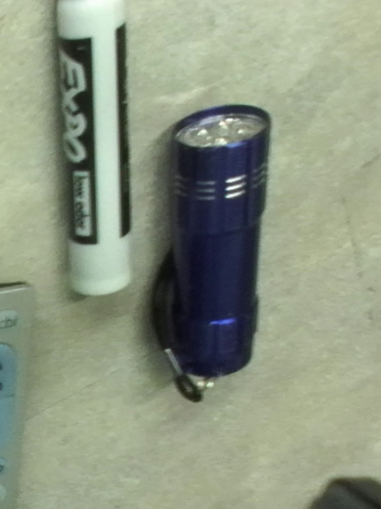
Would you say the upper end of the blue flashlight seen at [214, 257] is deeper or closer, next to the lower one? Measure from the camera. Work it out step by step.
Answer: Ends: upper [228, 105]; lower [200, 401]
Axis, lower to upper (right, down, forward): [0.01, -0.85, -0.52]
Result: closer
